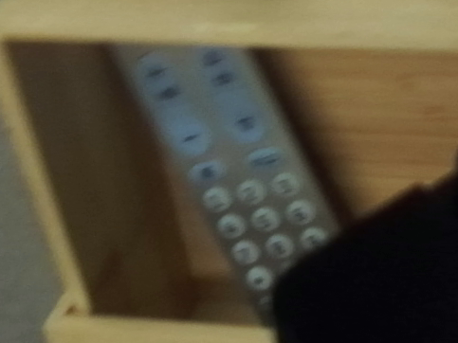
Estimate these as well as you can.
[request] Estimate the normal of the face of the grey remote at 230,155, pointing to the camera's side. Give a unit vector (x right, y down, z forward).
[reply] (-0.37, 0.55, -0.75)
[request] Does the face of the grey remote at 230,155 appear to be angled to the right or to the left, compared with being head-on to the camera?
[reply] To the left
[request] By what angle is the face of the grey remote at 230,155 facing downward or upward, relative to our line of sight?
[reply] Downward by 36 degrees
